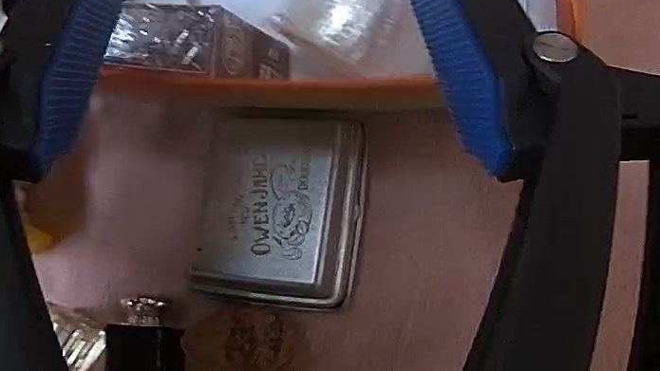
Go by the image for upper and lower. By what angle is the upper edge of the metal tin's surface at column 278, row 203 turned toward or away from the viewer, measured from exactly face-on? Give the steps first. Normal (right, down, forward): (-0.19, -0.21, -0.96)
Result: 11° away from the viewer
